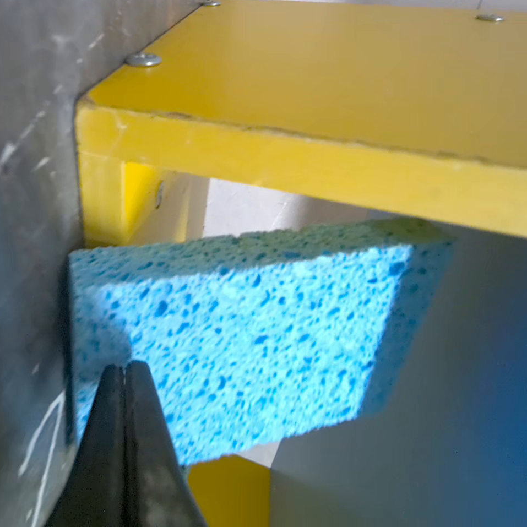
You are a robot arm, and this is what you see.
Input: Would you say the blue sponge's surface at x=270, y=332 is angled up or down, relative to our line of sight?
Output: Down.
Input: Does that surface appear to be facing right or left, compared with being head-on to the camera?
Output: Right.
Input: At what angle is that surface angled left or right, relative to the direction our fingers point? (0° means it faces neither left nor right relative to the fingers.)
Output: Right by 13 degrees.
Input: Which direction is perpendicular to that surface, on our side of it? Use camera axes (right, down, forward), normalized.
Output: (0.53, 0.50, -0.69)
